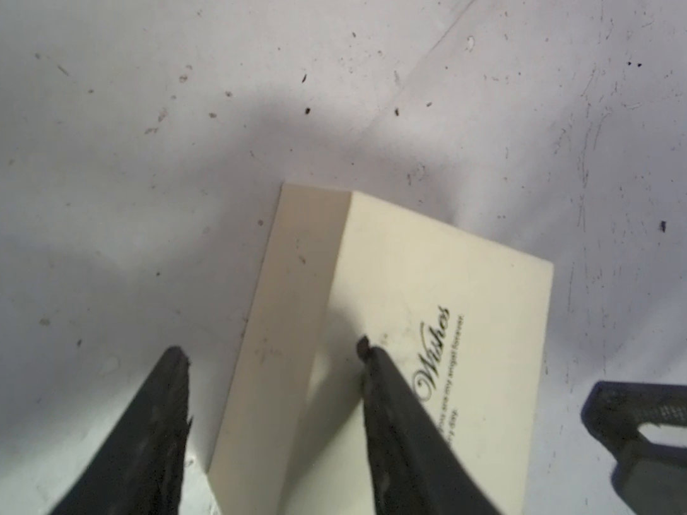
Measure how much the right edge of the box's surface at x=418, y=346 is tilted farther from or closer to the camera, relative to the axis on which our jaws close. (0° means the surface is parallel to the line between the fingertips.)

farther by 27 degrees

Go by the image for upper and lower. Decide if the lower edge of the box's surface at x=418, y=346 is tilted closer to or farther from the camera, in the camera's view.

farther

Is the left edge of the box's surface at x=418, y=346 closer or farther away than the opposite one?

closer

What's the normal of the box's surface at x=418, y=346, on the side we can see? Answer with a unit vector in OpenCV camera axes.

x=0.57, y=0.17, z=-0.80

